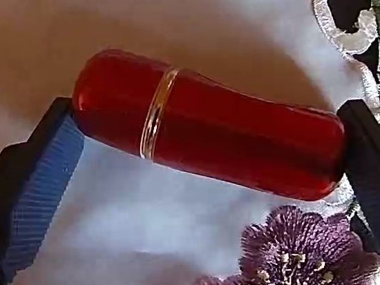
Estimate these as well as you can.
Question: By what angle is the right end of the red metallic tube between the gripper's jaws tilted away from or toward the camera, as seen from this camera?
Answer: 0°

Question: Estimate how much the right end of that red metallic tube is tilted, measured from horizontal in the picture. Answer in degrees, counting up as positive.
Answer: -19

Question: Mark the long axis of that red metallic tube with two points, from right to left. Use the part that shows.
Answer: x=343, y=169 and x=77, y=77

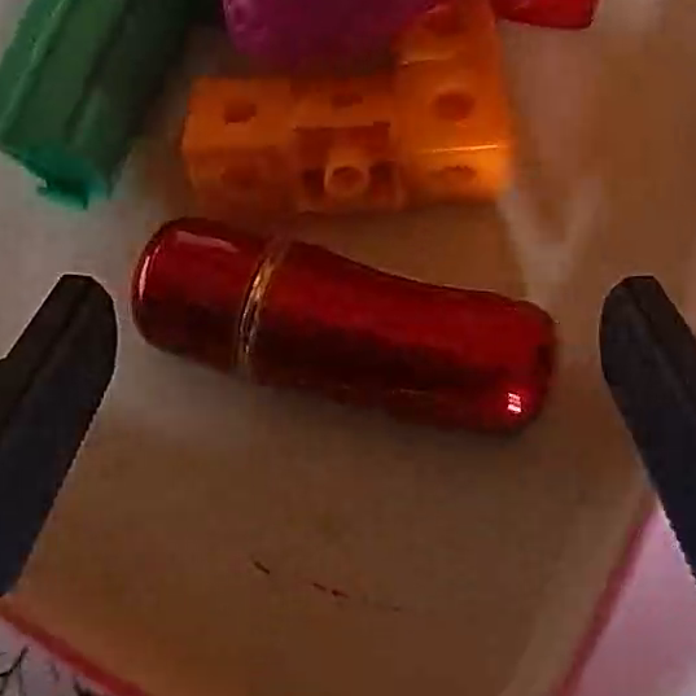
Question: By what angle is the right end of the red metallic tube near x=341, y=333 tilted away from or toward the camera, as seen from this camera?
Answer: toward the camera by 7°

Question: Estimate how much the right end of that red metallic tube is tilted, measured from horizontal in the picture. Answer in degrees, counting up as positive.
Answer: -16

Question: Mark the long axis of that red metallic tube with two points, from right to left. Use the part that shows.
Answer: x=549, y=386 and x=135, y=268

